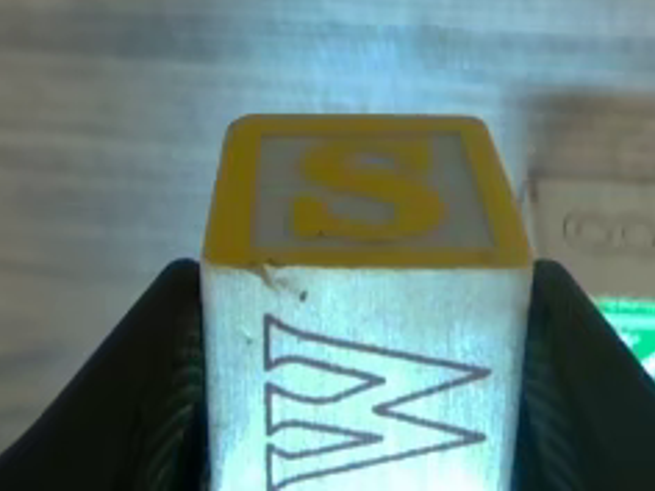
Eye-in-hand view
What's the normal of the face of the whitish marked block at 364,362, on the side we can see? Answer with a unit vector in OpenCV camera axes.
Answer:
x=0.00, y=0.51, z=-0.86
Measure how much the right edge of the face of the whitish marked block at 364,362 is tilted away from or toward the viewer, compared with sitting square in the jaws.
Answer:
away from the viewer by 1°
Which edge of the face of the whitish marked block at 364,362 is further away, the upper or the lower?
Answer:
the lower edge
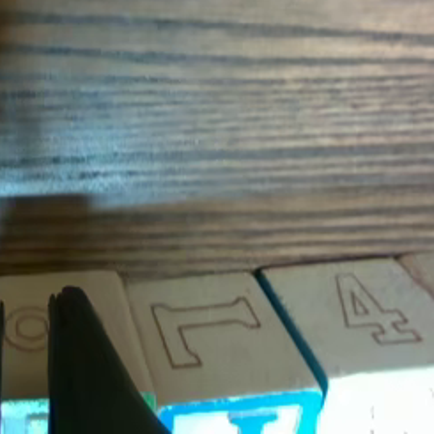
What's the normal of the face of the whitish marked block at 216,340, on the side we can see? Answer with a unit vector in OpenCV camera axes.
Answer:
x=0.12, y=-0.80, z=-0.59
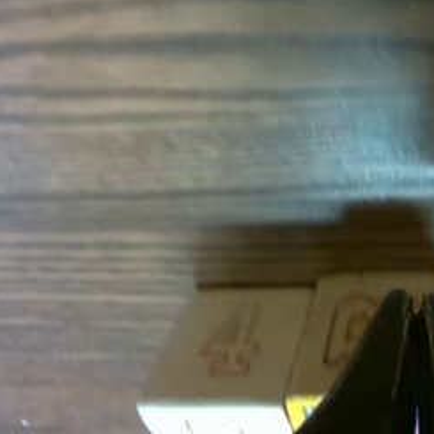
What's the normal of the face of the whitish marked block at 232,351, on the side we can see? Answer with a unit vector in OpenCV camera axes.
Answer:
x=-0.34, y=-0.77, z=-0.55
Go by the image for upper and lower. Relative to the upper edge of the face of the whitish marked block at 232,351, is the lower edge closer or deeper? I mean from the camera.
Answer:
closer
